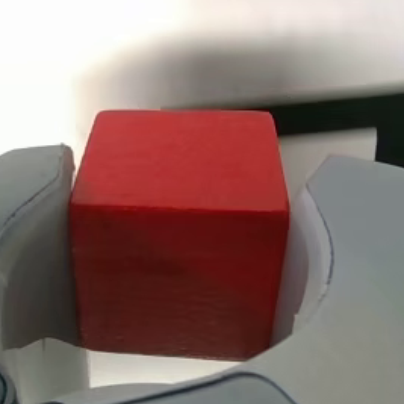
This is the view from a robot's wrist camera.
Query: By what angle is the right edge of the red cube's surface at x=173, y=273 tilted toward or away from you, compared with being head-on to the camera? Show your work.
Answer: Normal (right, down, forward): (0.01, 0.48, -0.88)
Result: 3 degrees toward
